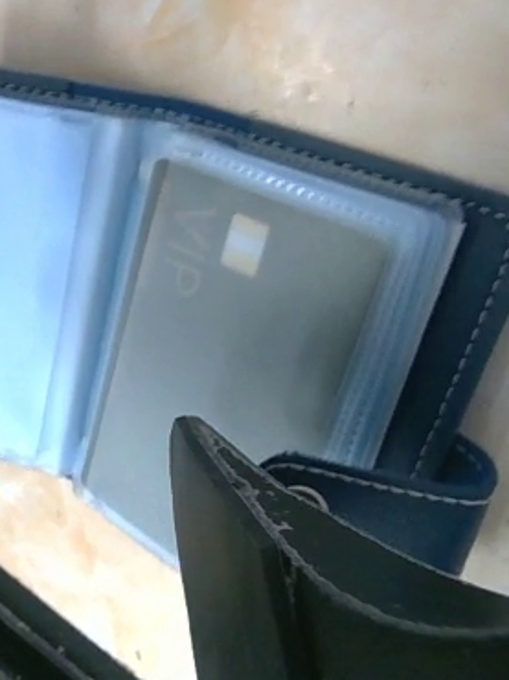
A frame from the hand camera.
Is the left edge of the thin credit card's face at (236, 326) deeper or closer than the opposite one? Deeper
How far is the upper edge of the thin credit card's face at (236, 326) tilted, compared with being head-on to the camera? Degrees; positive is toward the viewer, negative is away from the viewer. 13
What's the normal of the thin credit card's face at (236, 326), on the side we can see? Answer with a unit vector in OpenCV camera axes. [-0.49, 0.21, -0.85]
